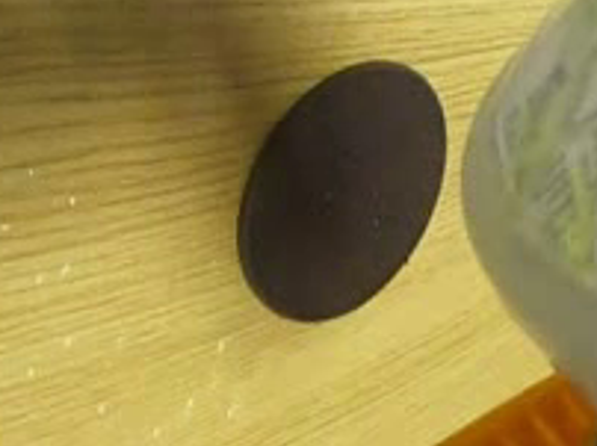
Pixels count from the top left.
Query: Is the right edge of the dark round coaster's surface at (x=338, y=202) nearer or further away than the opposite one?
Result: Further away
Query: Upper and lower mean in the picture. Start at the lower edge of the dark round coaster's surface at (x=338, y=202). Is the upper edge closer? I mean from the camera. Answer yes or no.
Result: Yes
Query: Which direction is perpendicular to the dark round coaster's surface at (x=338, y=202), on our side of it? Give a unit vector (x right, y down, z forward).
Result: (0.71, 0.39, -0.58)
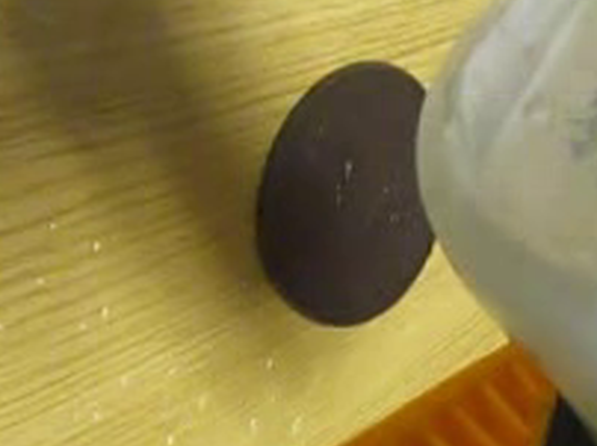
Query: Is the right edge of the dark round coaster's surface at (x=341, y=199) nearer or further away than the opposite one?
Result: Further away
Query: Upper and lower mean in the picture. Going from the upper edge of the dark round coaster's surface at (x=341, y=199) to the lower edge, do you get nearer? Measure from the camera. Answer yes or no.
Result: No
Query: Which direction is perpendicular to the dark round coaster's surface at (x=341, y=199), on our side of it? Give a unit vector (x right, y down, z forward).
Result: (0.75, 0.23, -0.62)
